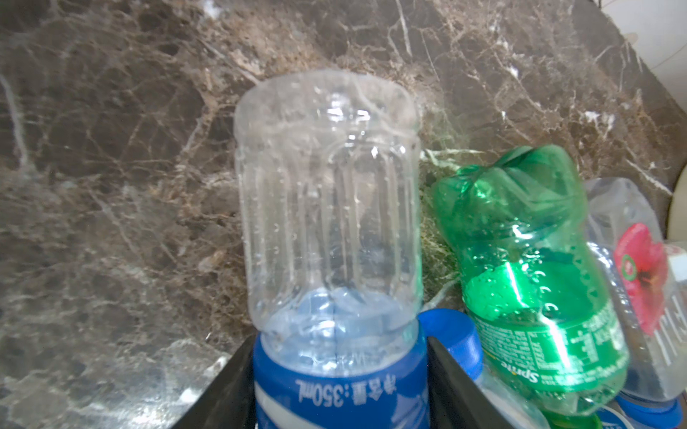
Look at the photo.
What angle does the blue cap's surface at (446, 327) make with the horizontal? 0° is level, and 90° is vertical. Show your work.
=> Normal (right, down, forward): [-0.16, -0.90, -0.41]
Up: [0.34, -0.03, -0.94]
Result: 69 degrees
